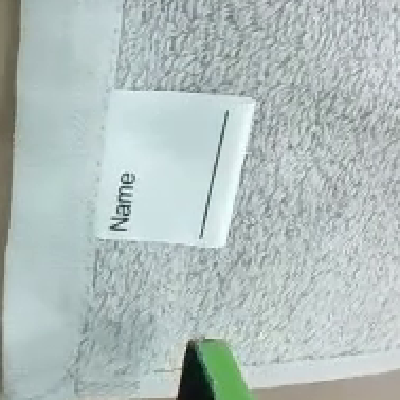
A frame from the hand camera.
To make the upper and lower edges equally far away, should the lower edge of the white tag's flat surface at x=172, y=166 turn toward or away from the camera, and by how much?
Turn it 27 deg toward the camera.
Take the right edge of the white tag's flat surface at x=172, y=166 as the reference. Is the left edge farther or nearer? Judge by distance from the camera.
Nearer.
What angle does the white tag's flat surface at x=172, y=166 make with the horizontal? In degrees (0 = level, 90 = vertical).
1 deg.
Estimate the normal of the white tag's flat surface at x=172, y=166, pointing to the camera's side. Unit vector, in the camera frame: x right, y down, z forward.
x=0.33, y=0.46, z=-0.82
